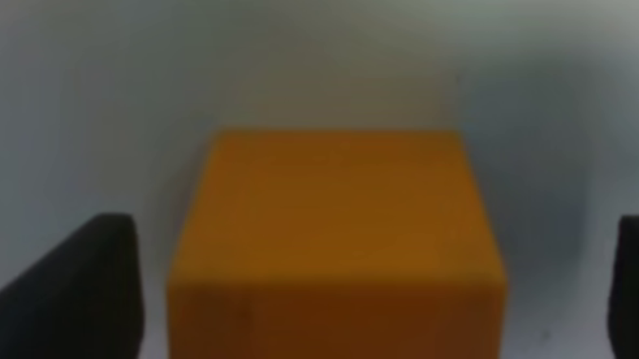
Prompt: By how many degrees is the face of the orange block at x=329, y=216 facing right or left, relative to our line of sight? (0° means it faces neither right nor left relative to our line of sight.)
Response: right by 4 degrees

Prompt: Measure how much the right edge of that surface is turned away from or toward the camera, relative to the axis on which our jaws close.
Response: away by 3 degrees

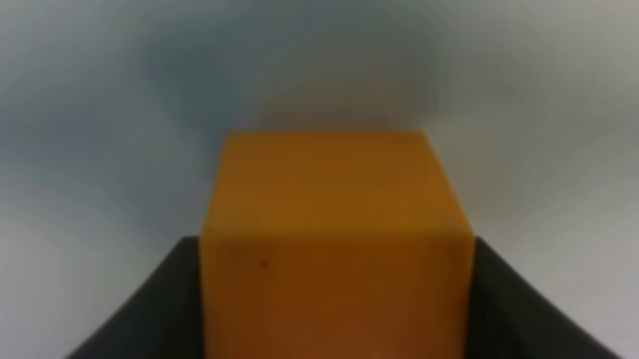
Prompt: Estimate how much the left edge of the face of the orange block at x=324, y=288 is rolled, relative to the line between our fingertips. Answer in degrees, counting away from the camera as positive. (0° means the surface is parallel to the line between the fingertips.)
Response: -4

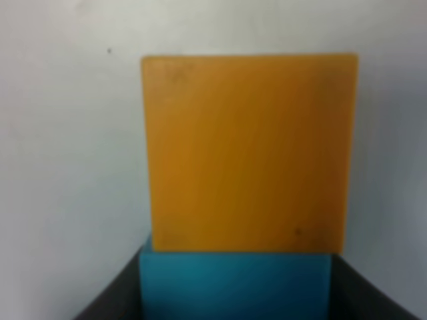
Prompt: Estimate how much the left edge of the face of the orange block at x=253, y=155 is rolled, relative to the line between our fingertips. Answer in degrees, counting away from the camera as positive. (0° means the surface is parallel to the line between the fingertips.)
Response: 2

